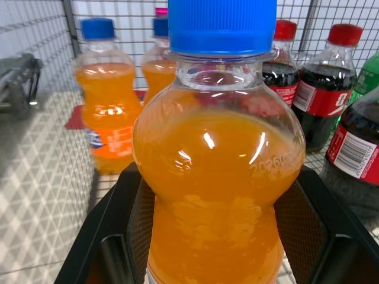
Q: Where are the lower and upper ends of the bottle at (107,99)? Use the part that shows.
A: (115,173) and (99,17)
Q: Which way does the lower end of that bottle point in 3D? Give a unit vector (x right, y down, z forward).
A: (0.00, 0.95, 0.32)
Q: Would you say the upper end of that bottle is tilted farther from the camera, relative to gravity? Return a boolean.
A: true
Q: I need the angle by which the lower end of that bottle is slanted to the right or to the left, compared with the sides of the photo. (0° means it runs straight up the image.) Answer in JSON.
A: {"direction": "right", "degrees": 6}
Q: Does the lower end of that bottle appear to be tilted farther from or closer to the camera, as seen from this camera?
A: farther
